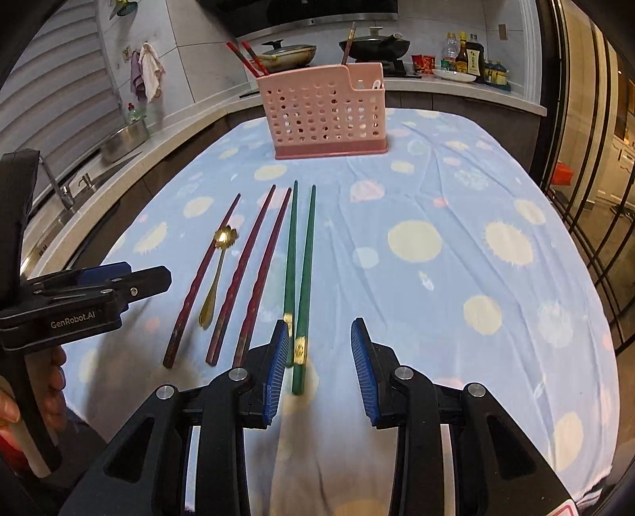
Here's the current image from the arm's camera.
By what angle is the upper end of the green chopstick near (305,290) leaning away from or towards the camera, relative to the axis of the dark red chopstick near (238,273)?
2 deg away from the camera.
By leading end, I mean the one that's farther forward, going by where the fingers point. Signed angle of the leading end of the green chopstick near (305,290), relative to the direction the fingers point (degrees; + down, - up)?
-34
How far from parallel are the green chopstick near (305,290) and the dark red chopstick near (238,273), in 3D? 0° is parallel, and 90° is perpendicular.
3 deg.
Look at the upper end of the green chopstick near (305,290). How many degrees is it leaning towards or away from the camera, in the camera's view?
45 deg away from the camera.
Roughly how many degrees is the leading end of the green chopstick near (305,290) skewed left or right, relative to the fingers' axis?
2 deg right.
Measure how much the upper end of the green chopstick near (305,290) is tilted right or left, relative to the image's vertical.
5 deg right.
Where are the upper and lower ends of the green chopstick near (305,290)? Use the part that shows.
(314,185) and (297,395)
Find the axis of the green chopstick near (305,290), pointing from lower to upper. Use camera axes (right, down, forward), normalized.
[0.04, -0.72, 0.69]
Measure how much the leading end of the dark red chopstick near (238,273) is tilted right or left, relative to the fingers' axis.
6 deg right.
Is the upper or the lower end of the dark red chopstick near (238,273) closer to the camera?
The lower end.
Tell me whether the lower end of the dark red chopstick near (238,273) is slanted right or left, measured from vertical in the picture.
Left.
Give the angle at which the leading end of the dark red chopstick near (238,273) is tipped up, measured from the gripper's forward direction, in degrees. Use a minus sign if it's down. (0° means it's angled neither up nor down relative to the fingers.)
35
